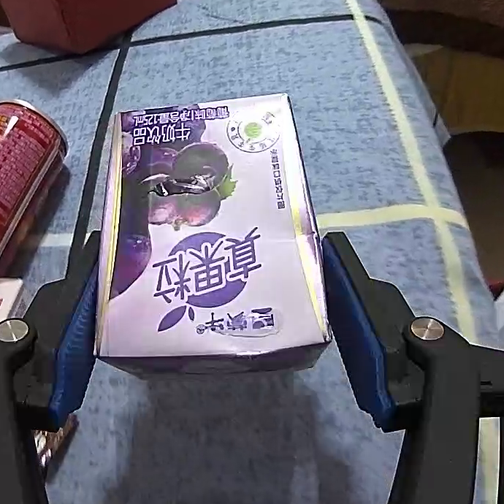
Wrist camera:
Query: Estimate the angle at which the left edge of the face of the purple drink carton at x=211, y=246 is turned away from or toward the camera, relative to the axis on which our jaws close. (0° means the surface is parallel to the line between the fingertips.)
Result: Away by 5 deg
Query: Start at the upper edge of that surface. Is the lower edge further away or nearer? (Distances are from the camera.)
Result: Nearer
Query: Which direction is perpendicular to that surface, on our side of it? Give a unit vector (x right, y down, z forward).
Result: x=-0.01, y=-0.40, z=-0.92
